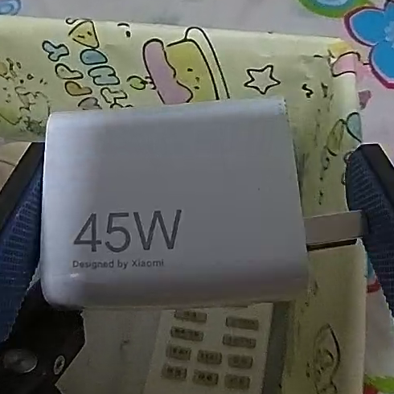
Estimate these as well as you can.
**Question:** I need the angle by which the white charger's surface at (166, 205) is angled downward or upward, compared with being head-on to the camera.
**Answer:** 15° up.

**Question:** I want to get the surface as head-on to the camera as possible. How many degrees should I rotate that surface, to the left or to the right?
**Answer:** Turn it 7° right.

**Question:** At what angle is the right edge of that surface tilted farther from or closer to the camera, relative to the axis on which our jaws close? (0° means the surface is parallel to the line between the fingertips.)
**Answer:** 3° closer.

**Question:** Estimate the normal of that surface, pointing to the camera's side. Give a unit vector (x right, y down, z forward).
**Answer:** x=-0.07, y=-0.27, z=-0.96

